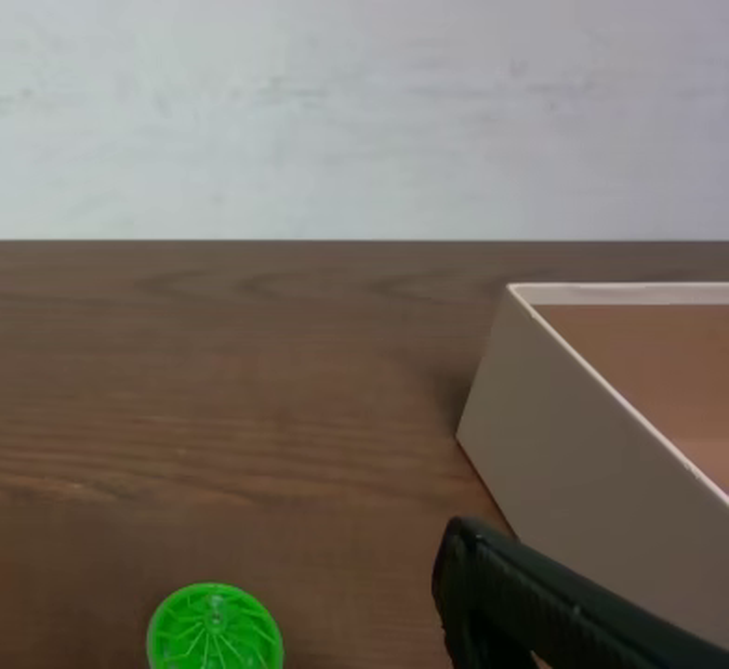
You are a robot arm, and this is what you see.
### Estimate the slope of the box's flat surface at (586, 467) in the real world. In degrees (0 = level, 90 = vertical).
88 degrees

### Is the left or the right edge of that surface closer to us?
right

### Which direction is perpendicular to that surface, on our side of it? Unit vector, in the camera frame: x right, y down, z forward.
(-0.93, 0.06, -0.35)

